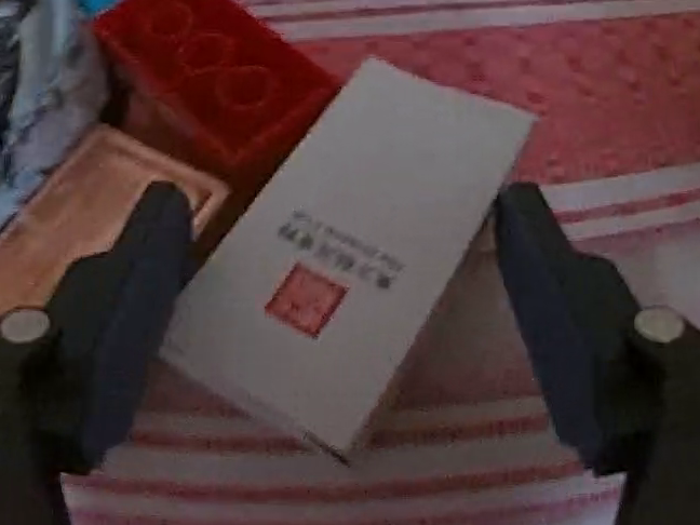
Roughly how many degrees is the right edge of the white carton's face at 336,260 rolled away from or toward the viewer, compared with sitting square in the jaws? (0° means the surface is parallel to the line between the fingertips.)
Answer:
5 degrees toward.
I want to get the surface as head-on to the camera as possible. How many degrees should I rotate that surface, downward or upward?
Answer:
Turn it 26 degrees down.
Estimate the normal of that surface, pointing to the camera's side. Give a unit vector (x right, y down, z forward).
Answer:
(-0.07, -0.44, -0.89)
